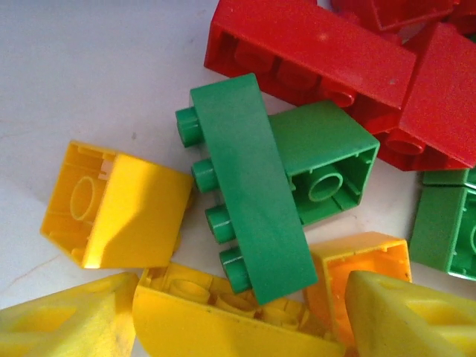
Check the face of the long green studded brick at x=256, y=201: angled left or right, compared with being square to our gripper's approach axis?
right

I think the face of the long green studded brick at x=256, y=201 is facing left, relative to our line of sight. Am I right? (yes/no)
no

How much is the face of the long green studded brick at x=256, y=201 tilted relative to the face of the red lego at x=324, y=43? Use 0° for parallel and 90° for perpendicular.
1 degree

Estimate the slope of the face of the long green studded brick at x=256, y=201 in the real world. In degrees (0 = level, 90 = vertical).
2 degrees

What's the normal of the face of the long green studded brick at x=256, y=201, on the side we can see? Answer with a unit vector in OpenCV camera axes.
[0.19, 0.01, -0.98]

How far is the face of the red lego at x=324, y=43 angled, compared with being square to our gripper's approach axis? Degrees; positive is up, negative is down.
26

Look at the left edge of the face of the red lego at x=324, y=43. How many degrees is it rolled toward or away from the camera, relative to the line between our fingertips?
11 degrees toward

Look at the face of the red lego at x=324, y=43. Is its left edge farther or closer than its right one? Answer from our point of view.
closer

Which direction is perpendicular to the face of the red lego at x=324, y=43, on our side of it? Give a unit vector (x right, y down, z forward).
[0.17, -0.01, -0.99]

